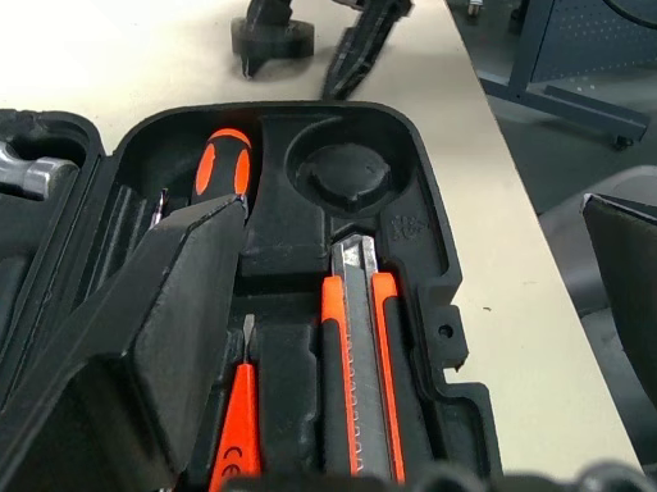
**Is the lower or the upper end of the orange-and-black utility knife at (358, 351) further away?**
Upper.

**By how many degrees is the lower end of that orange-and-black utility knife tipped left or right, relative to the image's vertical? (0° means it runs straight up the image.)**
2° right.

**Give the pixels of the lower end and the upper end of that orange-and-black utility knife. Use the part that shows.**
(363, 484) and (353, 235)

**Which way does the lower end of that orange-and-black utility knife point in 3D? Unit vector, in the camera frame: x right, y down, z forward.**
[0.00, 0.78, -0.63]

